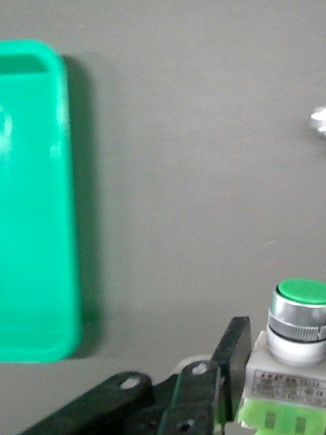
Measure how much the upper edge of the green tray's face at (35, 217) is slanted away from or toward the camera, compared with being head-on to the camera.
6° toward.

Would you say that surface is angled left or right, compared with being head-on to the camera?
Left.

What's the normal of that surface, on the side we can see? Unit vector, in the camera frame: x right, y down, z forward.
x=-0.49, y=0.07, z=-0.87

